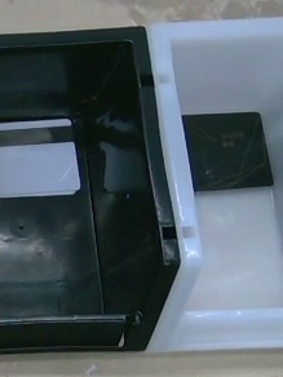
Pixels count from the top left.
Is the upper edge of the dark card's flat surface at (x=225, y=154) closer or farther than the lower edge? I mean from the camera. farther
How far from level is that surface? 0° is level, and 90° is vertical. 1°
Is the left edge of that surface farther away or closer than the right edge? closer
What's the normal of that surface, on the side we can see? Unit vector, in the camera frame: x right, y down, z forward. x=0.40, y=-0.37, z=-0.84
